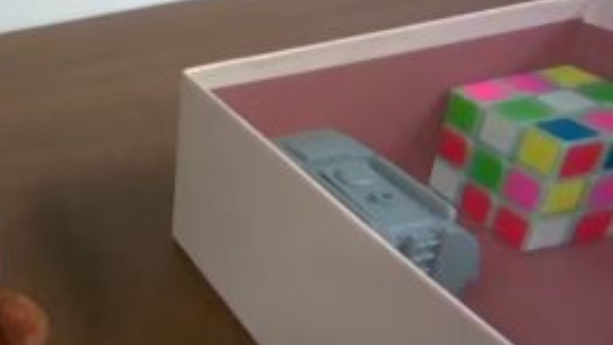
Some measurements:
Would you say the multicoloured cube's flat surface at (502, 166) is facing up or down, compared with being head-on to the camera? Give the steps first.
Normal (right, down, forward): x=-0.83, y=0.21, z=-0.51
Result: down

